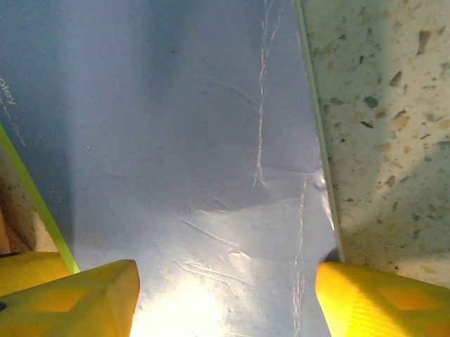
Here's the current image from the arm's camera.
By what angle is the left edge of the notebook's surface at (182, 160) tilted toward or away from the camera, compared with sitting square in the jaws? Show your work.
Normal (right, down, forward): (-0.41, 0.38, -0.83)
Line between the fingertips: (1.00, -0.01, -0.01)
Result: away from the camera by 24°
